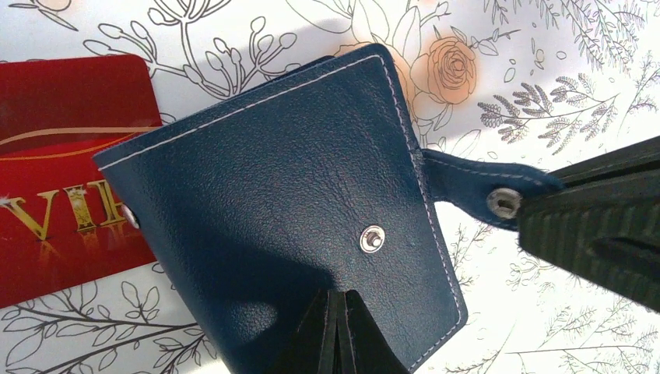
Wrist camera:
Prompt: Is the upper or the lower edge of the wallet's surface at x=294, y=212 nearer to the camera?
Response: Upper

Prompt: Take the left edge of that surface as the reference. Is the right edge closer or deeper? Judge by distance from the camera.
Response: Deeper

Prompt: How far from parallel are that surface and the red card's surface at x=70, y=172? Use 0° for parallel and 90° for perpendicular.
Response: 3°

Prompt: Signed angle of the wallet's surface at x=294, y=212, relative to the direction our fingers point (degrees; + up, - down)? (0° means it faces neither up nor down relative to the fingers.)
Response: 17

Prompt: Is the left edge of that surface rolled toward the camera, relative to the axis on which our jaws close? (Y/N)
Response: Y

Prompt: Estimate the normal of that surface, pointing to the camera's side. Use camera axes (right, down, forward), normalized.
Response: x=0.42, y=0.12, z=-0.90

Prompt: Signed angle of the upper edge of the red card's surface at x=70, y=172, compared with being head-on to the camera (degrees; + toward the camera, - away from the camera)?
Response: 2

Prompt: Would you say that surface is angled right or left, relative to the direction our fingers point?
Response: Right

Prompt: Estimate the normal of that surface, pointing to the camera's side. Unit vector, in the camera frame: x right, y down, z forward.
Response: x=0.43, y=0.07, z=-0.90

